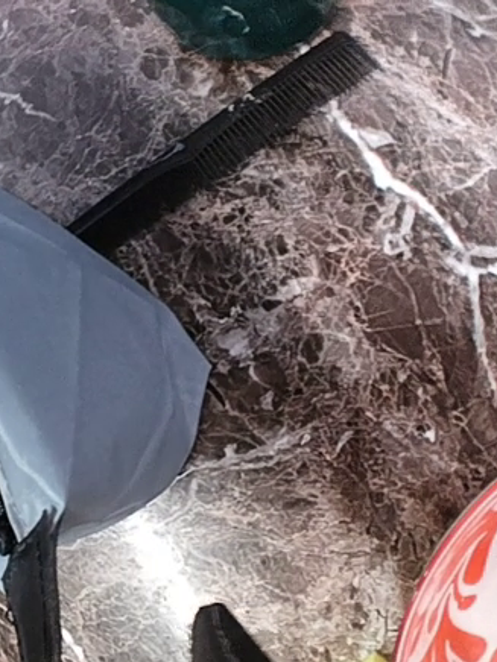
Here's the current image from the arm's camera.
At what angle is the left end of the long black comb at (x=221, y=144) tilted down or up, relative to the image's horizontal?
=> 35° down
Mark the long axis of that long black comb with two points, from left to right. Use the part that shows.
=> (x=82, y=247) and (x=366, y=48)
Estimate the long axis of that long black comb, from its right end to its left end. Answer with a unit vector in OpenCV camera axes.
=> (-0.84, 0.53, 0.10)
